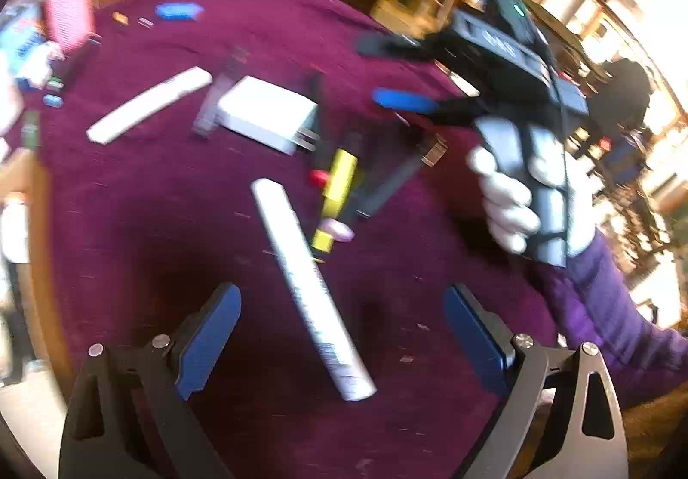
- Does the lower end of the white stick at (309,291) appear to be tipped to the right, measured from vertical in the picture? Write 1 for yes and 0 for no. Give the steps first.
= Ends: lower (363,399); upper (263,177)
Result: 1
